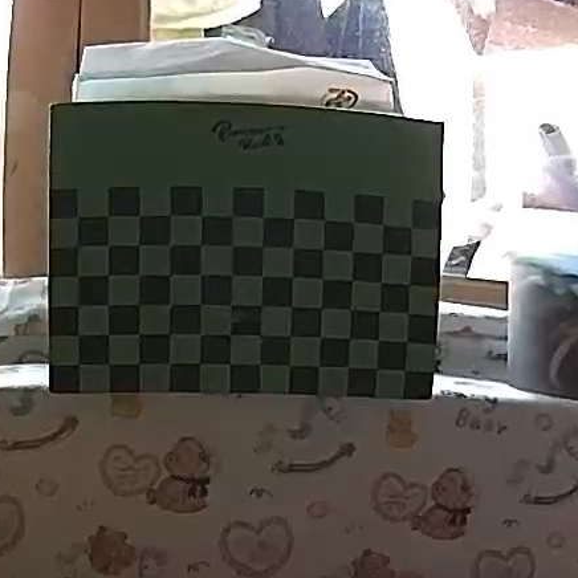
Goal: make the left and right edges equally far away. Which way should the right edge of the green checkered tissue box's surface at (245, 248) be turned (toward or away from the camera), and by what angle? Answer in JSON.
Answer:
{"turn": "toward", "degrees": 5}
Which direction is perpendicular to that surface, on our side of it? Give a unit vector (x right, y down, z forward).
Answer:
x=0.14, y=0.03, z=-0.99
